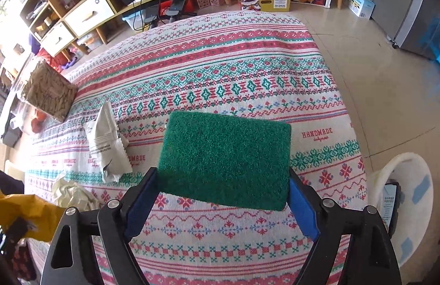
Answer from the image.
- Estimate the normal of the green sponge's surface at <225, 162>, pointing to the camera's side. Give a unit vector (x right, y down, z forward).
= [-0.09, -0.22, -0.97]
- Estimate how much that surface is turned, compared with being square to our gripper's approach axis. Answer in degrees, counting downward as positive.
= -34
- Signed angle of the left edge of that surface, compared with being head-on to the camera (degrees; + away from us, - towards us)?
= 4
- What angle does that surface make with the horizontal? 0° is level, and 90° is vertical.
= 5 deg
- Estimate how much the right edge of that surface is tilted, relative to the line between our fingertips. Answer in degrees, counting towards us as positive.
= 5
